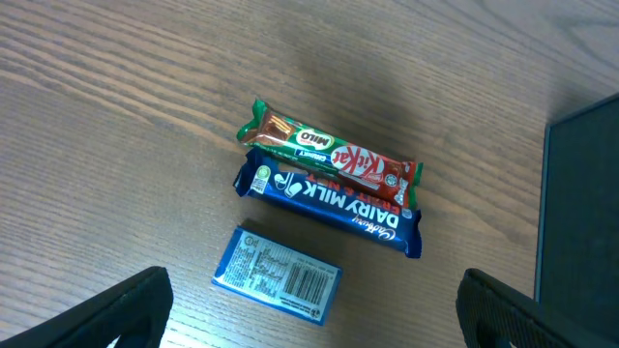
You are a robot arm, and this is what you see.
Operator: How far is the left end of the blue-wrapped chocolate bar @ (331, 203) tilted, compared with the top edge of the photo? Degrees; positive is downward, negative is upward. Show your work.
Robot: Ends: left (240, 168); right (426, 239)
Result: -21
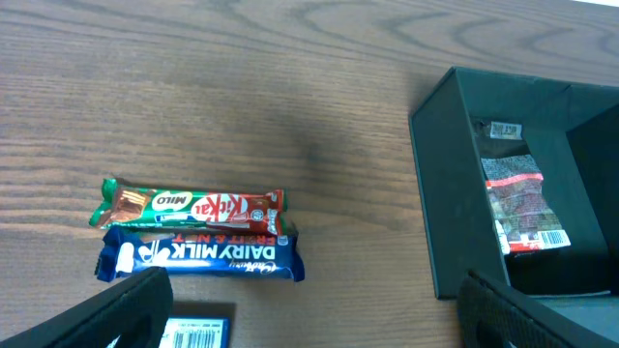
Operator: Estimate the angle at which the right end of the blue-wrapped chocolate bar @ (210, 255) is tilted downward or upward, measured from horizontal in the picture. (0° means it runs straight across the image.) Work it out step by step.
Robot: Ends: right (304, 261); left (100, 247)
Result: down by 4 degrees
